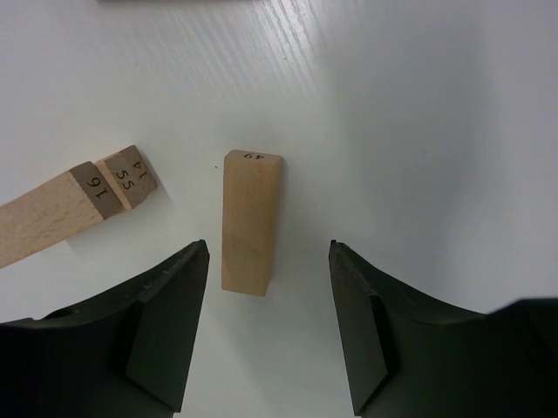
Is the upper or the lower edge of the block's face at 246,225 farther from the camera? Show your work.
Normal (right, down, forward): x=-0.16, y=0.42, z=-0.89
Result: lower
